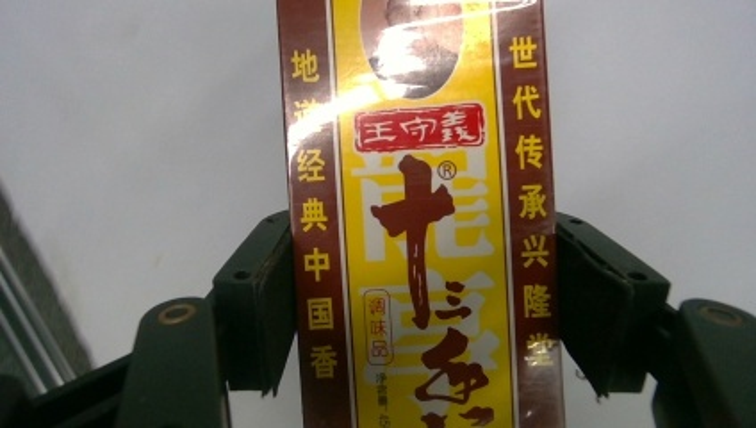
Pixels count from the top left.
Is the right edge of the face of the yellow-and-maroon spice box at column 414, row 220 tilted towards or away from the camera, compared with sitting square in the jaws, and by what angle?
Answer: towards the camera by 2°
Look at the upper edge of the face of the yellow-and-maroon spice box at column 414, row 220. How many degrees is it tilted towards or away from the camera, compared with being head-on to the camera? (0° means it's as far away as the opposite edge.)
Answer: 0°
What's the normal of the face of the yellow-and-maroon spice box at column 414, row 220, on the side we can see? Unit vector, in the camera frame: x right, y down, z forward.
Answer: (-0.04, -0.01, -1.00)
